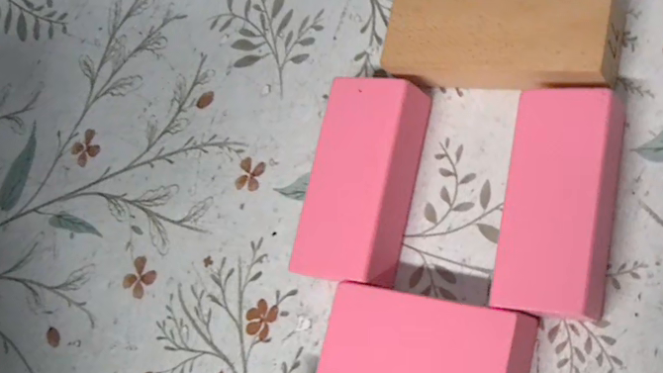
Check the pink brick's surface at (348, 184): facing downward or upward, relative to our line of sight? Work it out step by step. Normal (right, down, forward): x=-0.61, y=-0.27, z=-0.74
Result: up
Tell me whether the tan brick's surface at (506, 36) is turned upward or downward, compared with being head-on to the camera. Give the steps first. Normal (right, down, forward): x=-0.63, y=-0.26, z=-0.73
Result: up
